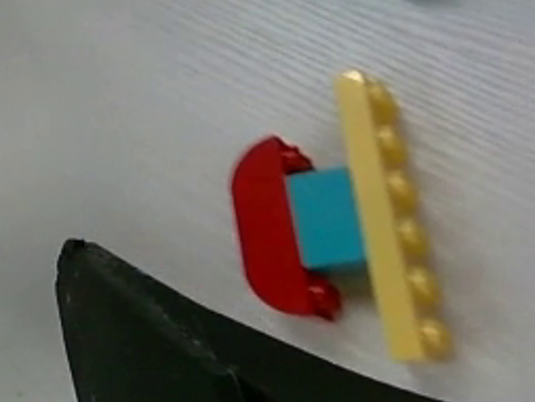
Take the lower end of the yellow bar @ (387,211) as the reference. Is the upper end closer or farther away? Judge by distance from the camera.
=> farther away
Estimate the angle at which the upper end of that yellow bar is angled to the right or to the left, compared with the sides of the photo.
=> to the left by 13 deg
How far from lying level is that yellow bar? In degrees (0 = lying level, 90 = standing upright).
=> 1 deg
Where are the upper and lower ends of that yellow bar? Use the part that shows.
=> (355,70) and (421,359)
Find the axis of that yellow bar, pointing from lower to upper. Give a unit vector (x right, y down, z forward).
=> (-0.15, -0.96, 0.22)
